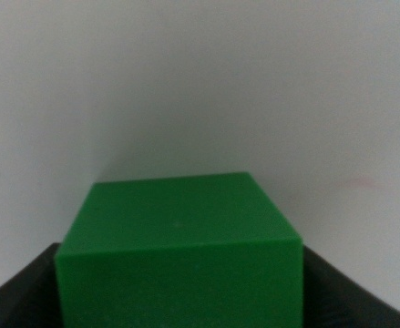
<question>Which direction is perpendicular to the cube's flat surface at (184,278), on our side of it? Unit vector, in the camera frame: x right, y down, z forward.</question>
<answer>x=0.16, y=0.14, z=-0.98</answer>
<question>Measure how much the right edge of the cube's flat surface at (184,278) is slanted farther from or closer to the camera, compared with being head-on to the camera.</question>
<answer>8° farther from the camera</answer>
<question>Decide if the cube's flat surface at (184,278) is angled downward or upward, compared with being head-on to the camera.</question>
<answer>Downward</answer>
